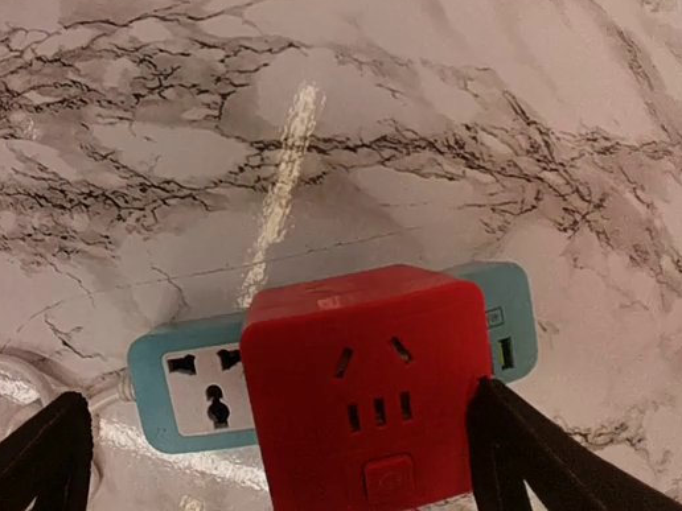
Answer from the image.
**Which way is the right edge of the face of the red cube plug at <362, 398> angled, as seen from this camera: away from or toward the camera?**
away from the camera

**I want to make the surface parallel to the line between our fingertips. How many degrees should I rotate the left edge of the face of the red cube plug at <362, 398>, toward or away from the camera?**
turn it toward the camera by 1°

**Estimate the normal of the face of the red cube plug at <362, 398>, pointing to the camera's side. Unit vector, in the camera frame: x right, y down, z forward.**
(0.13, 0.03, -0.99)

